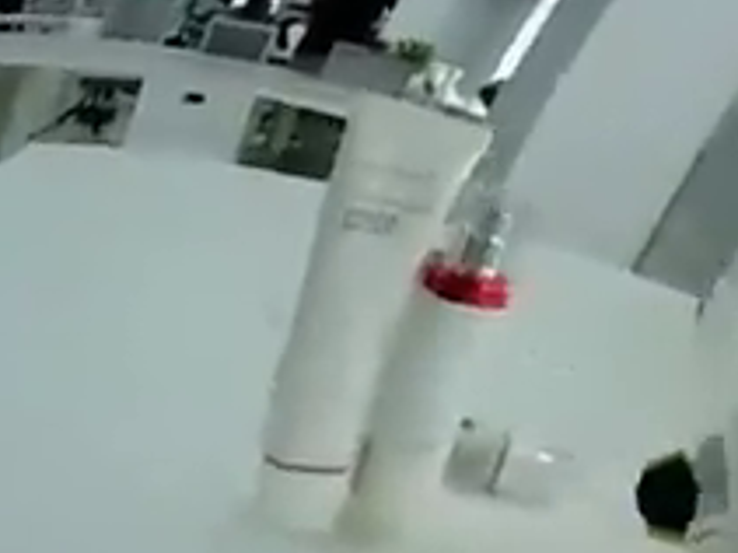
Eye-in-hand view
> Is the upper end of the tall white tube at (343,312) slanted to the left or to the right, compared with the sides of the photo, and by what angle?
To the right by 18°.
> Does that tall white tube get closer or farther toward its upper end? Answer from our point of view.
Closer.
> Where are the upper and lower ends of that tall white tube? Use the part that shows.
(424,108) and (291,526)
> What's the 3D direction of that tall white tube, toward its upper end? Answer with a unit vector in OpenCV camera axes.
x=0.29, y=-0.93, z=-0.24
